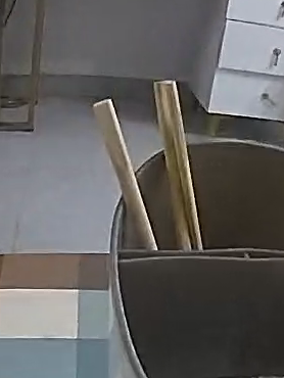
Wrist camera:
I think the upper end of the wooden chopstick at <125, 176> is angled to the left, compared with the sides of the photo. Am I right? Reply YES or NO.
YES
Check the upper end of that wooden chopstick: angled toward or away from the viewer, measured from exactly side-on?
Toward.
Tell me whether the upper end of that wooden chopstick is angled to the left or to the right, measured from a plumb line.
Left.
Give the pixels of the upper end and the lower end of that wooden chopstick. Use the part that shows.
<100, 100> and <150, 251>
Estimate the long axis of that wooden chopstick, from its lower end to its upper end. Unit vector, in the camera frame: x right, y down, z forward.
(-0.29, -0.90, -0.32)
